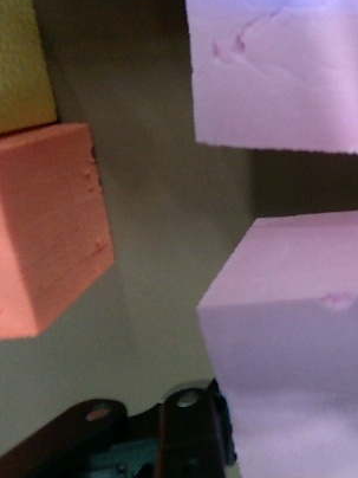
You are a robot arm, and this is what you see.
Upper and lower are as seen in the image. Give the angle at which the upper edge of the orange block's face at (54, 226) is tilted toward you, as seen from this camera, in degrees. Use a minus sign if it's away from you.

-3

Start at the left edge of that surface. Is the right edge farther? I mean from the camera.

yes

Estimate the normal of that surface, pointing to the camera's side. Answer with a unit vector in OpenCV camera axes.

[0.94, -0.03, -0.34]

